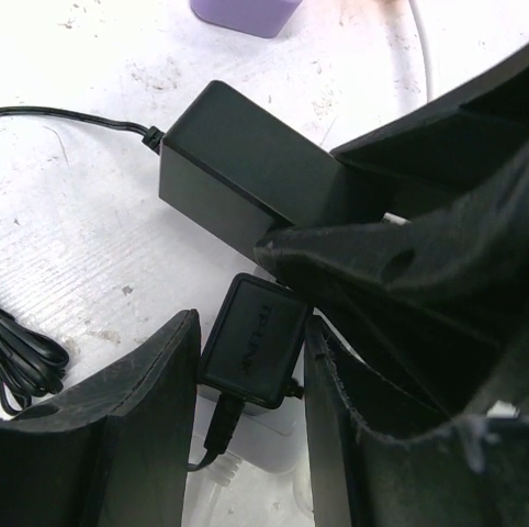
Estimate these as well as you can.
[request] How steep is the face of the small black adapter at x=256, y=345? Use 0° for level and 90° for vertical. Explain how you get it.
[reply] Normal (right, down, forward): x=0.14, y=-0.31, z=-0.94
Up: x=0.34, y=-0.18, z=-0.92
Result: 14 degrees
